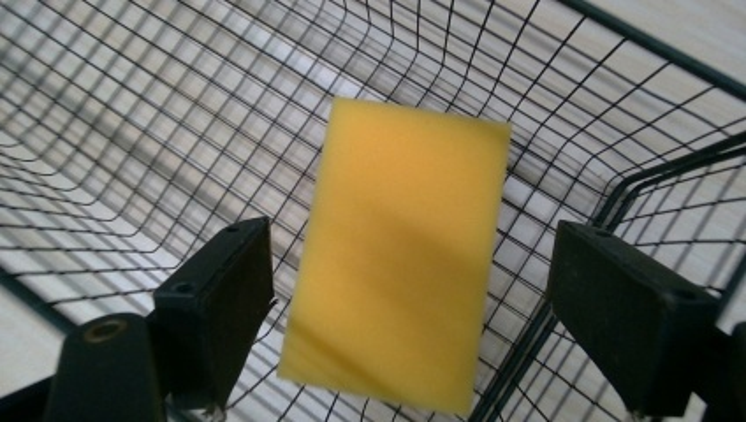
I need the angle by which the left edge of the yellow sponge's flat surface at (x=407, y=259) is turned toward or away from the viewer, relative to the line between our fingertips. Away by 4°.
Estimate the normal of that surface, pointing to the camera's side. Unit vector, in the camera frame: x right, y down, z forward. [-0.05, -0.16, -0.99]
